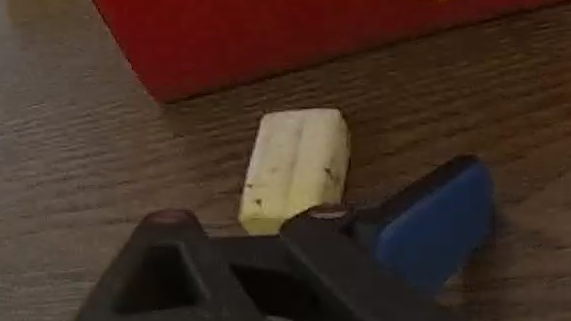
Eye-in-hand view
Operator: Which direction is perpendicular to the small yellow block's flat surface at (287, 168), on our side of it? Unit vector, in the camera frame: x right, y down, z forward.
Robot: [-0.38, -0.62, -0.69]
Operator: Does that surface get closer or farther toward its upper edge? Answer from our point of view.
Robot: Farther
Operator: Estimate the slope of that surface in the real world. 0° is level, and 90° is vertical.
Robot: 1°
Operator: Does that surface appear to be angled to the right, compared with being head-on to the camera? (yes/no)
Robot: No
